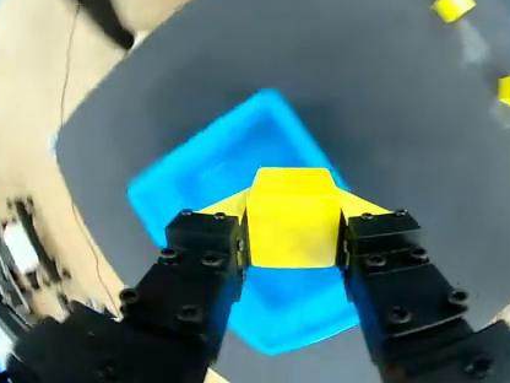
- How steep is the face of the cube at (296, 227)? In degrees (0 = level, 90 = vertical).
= 8 deg
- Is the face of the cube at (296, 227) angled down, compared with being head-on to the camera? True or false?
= true
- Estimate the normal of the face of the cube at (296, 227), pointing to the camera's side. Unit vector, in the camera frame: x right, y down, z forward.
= [-0.14, 0.36, -0.92]
